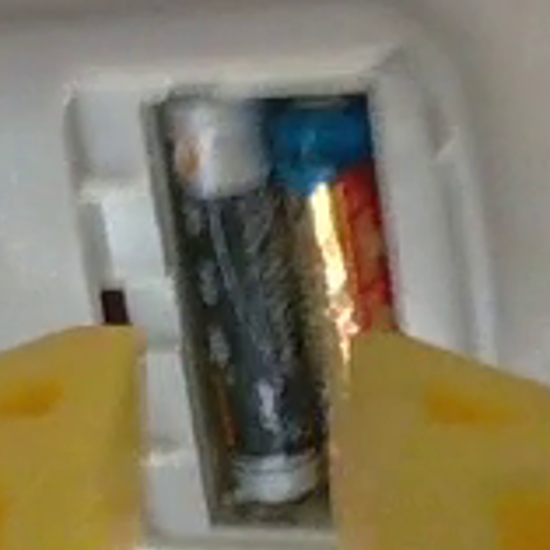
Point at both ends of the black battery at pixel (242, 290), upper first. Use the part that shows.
(203, 90) and (284, 504)
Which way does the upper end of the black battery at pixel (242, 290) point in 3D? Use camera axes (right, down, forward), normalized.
(-0.17, -0.90, -0.41)
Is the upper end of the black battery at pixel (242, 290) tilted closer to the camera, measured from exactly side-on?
yes
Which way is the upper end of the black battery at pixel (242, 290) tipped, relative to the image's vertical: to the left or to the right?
to the left
